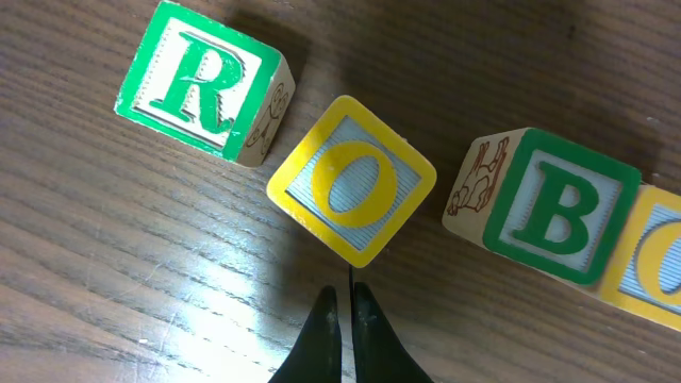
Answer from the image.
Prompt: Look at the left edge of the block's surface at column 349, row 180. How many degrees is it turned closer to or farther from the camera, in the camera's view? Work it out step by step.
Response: Normal (right, down, forward): [0.02, 0.06, -1.00]
Result: 3 deg closer

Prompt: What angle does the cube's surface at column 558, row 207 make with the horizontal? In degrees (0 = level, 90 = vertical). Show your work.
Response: Normal (right, down, forward): [0.00, 0.05, -1.00]
Up: [0.03, 0.06, -1.00]
Result: 1 deg

